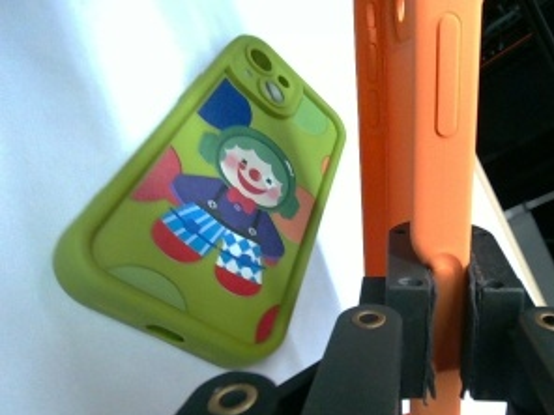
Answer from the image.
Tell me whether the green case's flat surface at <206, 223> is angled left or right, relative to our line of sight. Right.
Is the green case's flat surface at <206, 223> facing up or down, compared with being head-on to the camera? Up.
